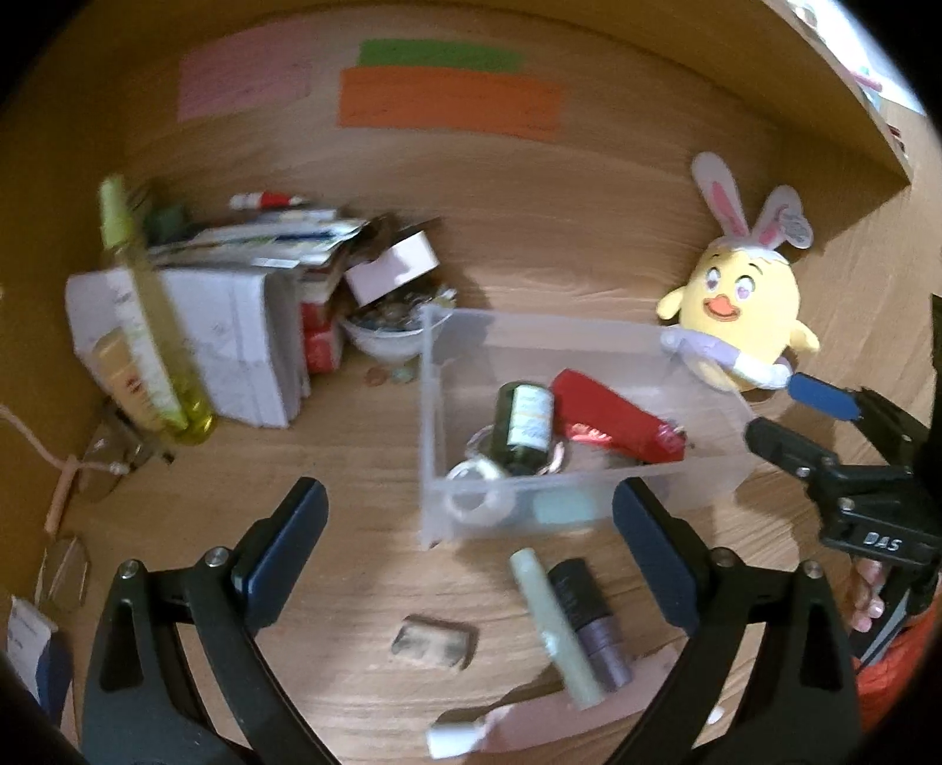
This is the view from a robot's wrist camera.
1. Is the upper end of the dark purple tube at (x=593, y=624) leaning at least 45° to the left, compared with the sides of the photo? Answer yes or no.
no
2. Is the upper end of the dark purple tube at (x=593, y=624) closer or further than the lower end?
further
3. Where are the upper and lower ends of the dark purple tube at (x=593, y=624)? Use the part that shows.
(x=565, y=560) and (x=619, y=688)
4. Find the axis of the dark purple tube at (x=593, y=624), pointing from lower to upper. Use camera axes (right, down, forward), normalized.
[-0.19, -0.51, 0.84]
